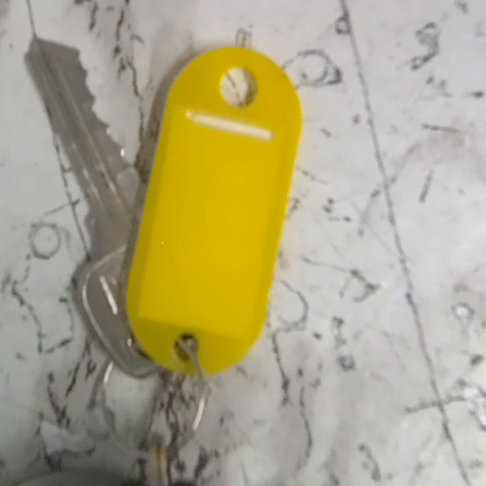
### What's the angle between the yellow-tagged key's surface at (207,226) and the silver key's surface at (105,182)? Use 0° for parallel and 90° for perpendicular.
3 deg

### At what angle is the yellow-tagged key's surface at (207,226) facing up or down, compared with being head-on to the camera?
5 deg down

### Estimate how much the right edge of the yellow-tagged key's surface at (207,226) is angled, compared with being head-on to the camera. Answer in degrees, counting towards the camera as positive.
-5

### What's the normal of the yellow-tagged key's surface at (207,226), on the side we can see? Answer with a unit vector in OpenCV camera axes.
x=0.14, y=0.10, z=-0.99

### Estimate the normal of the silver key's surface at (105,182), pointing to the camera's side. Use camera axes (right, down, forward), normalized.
x=0.16, y=0.05, z=-0.99

